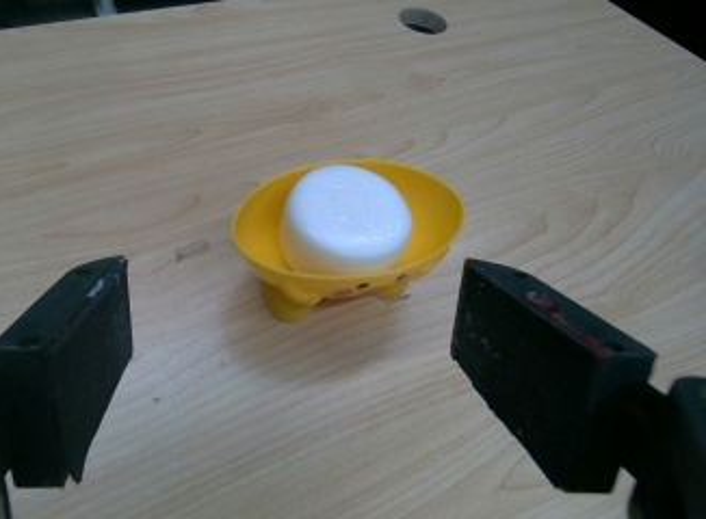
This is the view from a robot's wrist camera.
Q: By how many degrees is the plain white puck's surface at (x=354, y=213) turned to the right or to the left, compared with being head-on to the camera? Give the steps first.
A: Normal (right, down, forward): (0.24, -0.54, -0.81)
Result: 18 deg to the right
